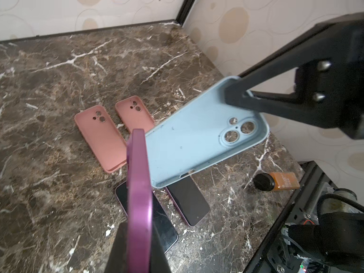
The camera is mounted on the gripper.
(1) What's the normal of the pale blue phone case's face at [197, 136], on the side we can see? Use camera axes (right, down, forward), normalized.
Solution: x=0.05, y=0.44, z=-0.90
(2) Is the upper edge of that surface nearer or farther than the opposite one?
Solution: Nearer
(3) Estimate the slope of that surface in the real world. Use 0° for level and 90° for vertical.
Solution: 60°
